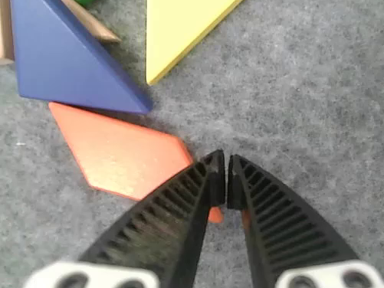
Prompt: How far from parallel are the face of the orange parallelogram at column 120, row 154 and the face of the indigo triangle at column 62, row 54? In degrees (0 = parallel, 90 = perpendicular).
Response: 16°.

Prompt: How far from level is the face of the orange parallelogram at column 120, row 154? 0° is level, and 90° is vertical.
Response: 2°.

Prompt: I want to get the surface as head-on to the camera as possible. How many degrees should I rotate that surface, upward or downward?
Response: Turn it upward by 7°.

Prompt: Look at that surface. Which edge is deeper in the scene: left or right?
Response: The left edge.

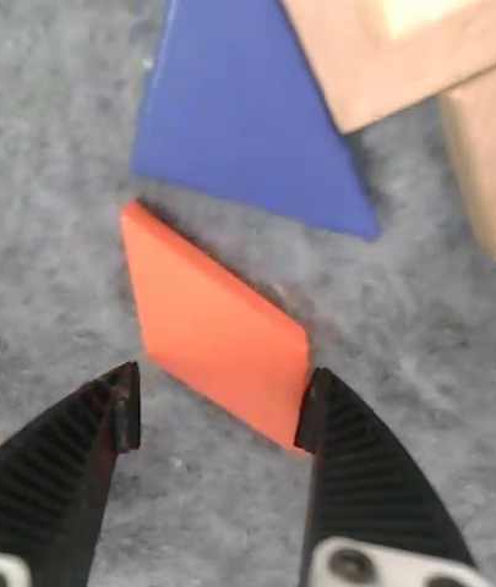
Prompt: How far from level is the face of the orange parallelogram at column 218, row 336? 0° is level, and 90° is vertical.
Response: 2°.

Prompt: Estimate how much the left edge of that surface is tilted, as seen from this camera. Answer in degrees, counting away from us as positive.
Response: 5

